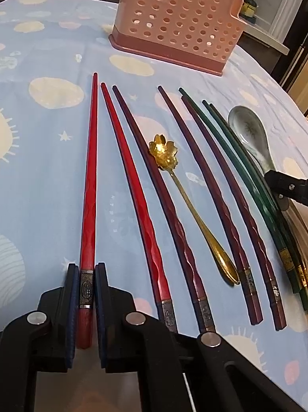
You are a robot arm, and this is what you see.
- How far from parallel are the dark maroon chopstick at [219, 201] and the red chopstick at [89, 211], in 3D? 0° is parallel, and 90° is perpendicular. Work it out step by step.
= Ends: upper [158, 86]; lower [257, 324]
Axis, lower to upper (right, down, forward): (-0.27, -0.86, 0.43)
Other ends: upper [95, 73]; lower [83, 348]
Other axis, lower to upper: (-0.10, -0.85, 0.52)
Result: 11 deg
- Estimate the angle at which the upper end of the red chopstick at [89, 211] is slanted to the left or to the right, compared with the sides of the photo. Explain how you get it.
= Ends: upper [95, 73]; lower [83, 348]
Result: 2 deg right
